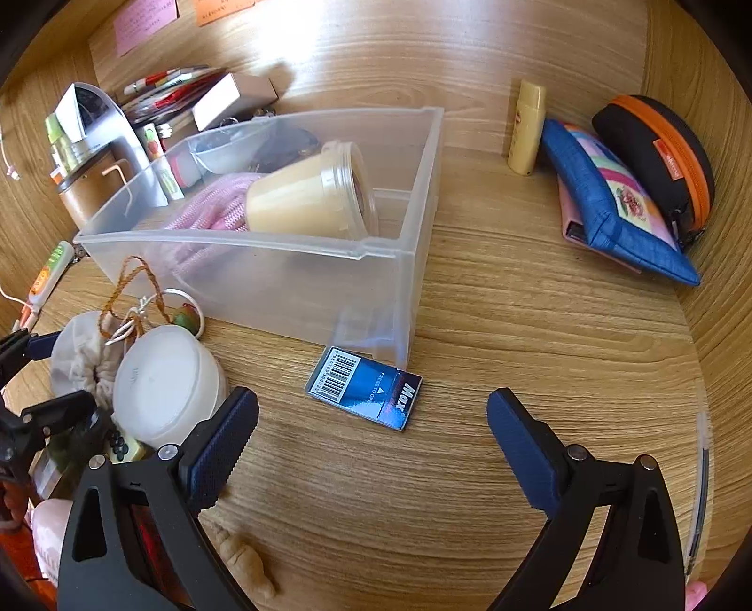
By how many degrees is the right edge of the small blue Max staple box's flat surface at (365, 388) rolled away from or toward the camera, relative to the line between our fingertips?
Toward the camera by 5°
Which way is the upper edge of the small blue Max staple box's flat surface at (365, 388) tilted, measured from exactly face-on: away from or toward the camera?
Away from the camera
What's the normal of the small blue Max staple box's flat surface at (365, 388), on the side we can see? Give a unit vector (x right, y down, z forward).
x=-0.07, y=-0.58, z=-0.81
